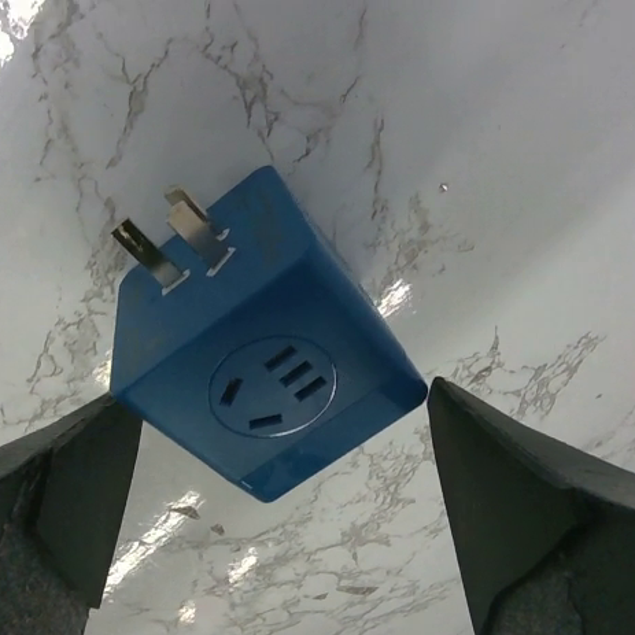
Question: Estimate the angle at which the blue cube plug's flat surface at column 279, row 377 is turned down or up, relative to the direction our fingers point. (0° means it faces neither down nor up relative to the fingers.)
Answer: up by 16 deg

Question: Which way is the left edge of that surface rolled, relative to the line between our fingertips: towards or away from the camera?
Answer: towards

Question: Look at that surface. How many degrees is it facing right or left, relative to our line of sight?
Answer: right by 16 deg

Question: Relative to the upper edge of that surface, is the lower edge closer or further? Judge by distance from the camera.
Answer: further

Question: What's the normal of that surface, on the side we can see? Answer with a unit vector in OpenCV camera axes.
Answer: (0.27, 0.53, -0.80)

